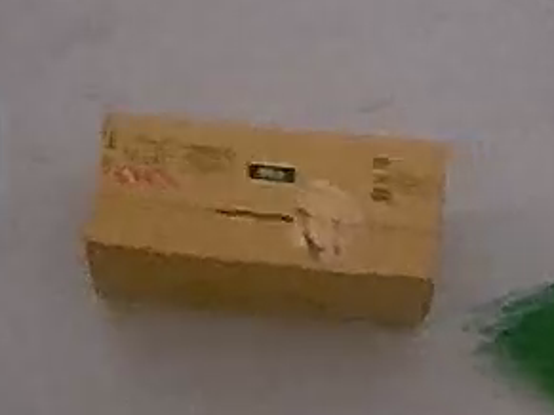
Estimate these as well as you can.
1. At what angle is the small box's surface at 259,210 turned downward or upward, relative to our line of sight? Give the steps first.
Normal (right, down, forward): (0.03, -0.39, -0.92)
Result: 23° up
